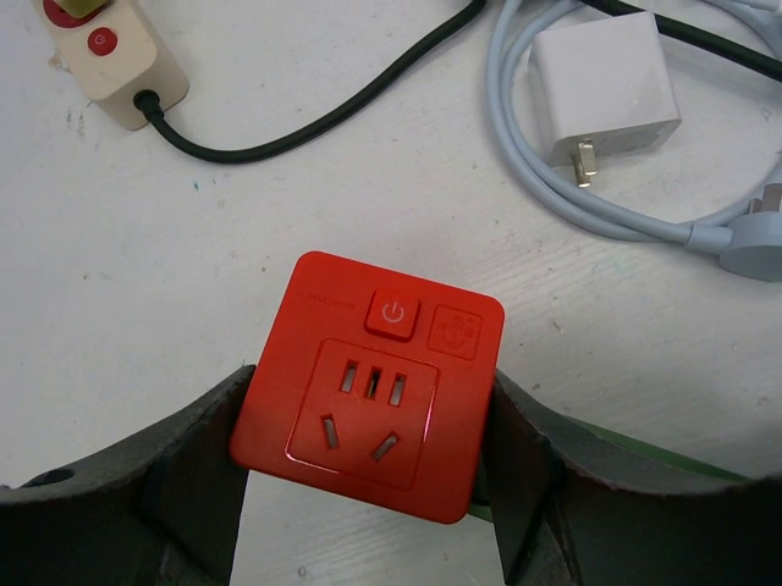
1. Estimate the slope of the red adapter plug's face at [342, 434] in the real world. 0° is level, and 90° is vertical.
12°
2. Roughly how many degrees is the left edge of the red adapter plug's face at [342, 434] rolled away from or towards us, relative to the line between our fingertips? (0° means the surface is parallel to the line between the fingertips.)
0°
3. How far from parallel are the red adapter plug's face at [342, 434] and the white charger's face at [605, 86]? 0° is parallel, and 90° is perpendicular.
14°
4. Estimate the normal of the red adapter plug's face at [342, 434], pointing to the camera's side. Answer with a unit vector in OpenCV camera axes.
[0.01, -0.34, -0.94]
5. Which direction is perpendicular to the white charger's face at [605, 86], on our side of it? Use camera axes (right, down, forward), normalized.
[-0.16, -0.17, -0.97]
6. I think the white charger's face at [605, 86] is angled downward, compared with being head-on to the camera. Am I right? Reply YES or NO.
NO
